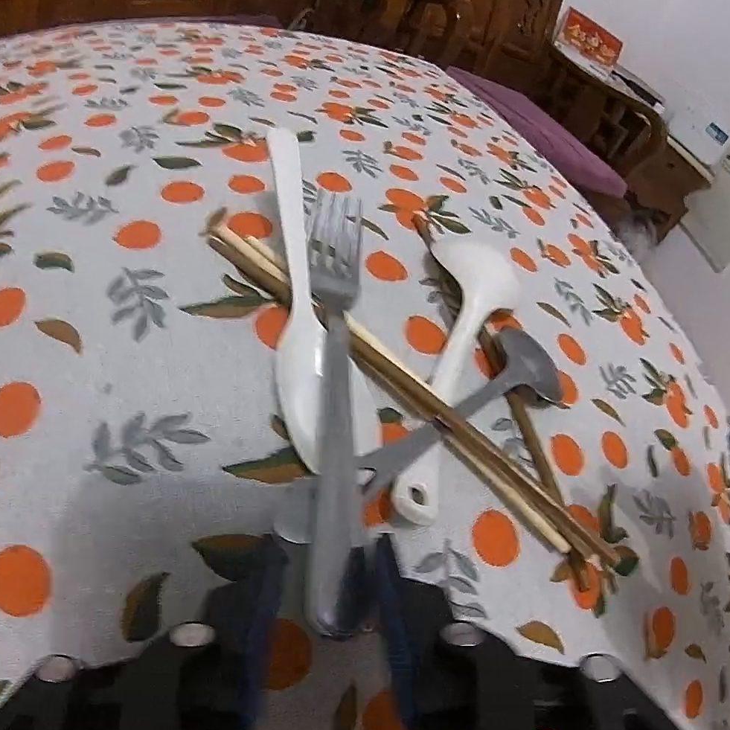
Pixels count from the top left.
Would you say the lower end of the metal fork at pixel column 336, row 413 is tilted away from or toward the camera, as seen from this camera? Toward
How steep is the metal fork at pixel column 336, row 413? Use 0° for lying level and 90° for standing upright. 4°
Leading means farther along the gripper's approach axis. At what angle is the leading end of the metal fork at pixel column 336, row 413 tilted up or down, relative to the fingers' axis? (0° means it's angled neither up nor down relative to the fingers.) Up by 42°
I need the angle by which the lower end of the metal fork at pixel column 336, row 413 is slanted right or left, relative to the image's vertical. 0°
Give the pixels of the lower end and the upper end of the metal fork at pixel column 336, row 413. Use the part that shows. column 336, row 637 and column 336, row 189
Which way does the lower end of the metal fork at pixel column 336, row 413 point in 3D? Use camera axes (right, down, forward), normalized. (0.04, 0.75, -0.67)
